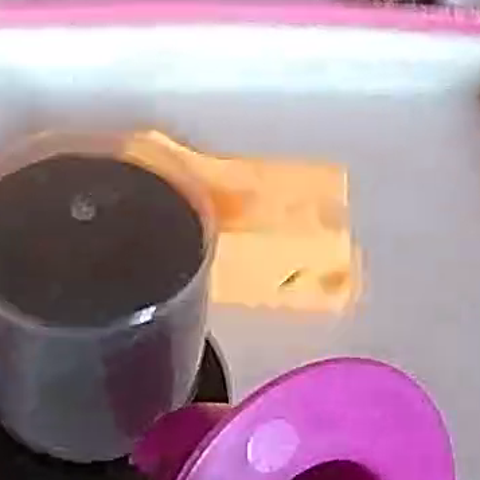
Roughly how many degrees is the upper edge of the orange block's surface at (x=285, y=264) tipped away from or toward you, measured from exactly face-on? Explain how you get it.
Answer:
Normal (right, down, forward): x=0.10, y=0.69, z=-0.71
Result: toward me by 46°
